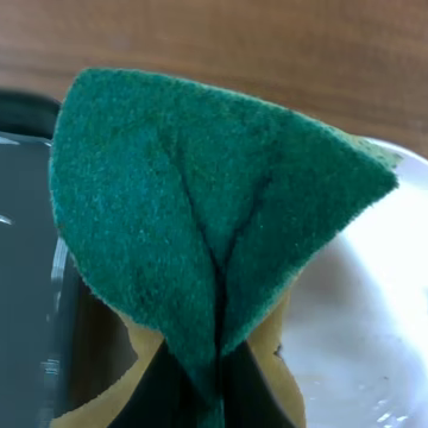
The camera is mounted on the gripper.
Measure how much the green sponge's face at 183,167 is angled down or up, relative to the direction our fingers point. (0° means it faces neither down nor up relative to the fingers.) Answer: 27 degrees up
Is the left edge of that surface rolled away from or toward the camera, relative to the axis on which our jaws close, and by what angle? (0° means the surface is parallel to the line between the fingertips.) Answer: 4 degrees away
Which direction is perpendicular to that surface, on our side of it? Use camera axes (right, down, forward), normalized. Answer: [-0.05, -0.02, -1.00]
